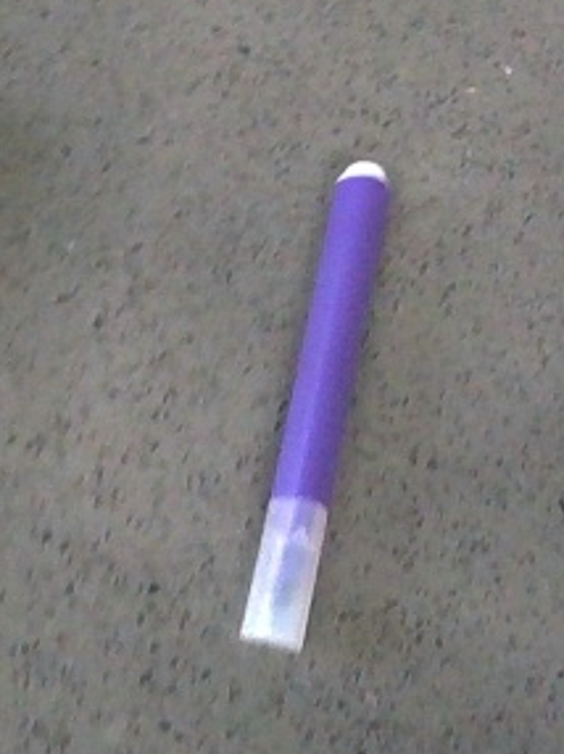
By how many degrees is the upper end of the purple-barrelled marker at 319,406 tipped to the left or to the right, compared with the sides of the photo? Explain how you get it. Ends: upper 368,162; lower 272,646
Result: Right by 11 deg.
